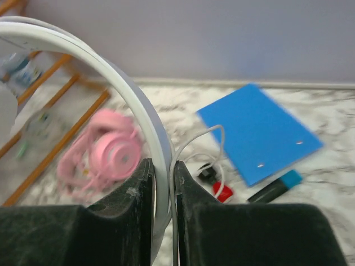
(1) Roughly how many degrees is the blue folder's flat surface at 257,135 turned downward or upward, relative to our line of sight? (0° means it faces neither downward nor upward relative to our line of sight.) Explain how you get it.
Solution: Normal (right, down, forward): (-0.29, -0.58, -0.76)
Result: 35° up
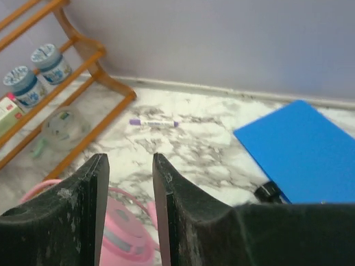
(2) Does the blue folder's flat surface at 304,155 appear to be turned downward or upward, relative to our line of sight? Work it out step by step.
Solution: Normal (right, down, forward): (-0.25, -0.62, -0.74)
Result: up
